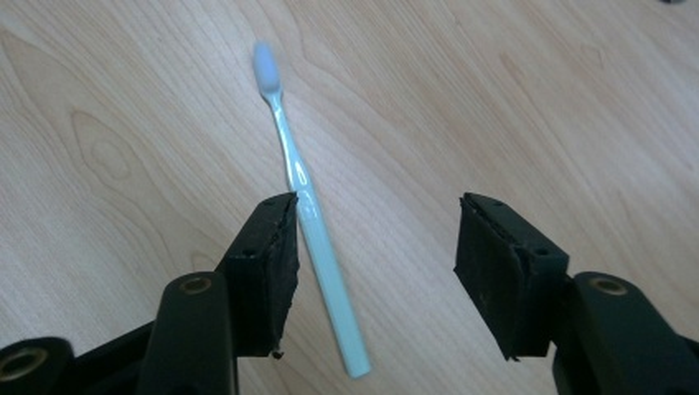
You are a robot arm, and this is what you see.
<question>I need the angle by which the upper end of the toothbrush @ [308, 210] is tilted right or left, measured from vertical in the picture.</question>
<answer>Left by 17°</answer>
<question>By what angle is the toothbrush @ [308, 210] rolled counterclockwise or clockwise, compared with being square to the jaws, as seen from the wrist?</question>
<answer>Counterclockwise by 20°</answer>
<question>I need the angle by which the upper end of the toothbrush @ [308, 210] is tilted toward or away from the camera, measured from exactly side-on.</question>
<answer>Away by 8°</answer>
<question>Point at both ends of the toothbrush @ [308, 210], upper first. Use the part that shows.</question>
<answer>[257, 43] and [360, 376]</answer>
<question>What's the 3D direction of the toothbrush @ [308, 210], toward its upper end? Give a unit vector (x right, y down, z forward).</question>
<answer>x=-0.31, y=-0.95, z=0.11</answer>
